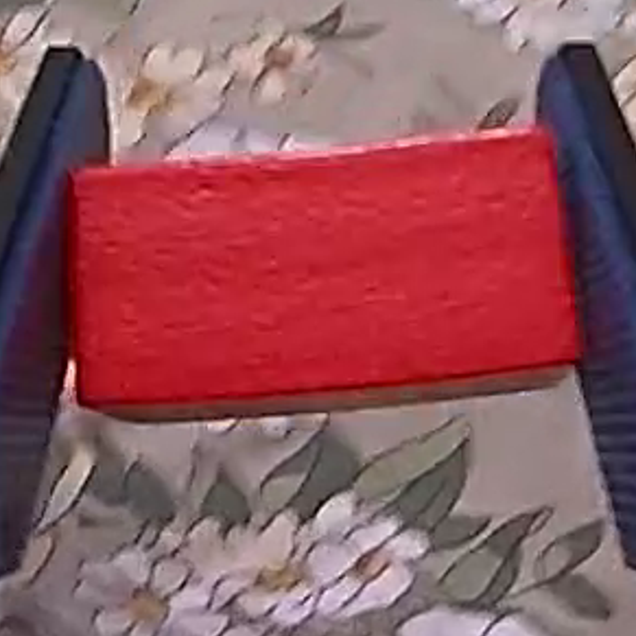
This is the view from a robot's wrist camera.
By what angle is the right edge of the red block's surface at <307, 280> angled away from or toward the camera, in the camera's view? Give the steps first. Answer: Normal (right, down, forward): [-0.07, -0.12, -0.99]
Result: 4 degrees toward the camera
